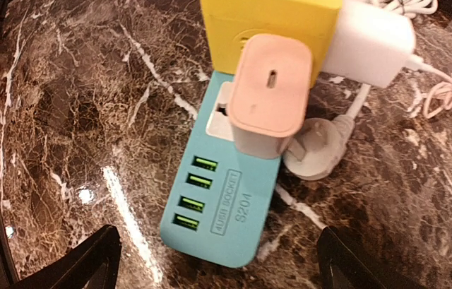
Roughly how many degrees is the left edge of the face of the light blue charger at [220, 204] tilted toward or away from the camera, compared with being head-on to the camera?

away by 5°

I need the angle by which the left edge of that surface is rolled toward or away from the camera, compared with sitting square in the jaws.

away by 5°

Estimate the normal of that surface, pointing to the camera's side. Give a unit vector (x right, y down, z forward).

[-0.07, -0.30, -0.95]

